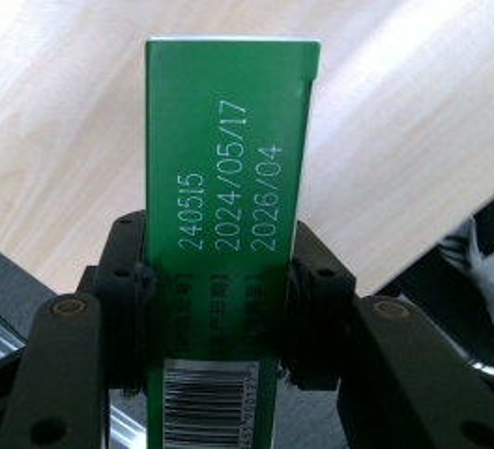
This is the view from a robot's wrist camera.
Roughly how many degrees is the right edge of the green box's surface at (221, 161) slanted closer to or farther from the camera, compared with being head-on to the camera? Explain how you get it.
Normal (right, down, forward): x=0.16, y=0.32, z=-0.94
Result: Farther from the camera by 6°
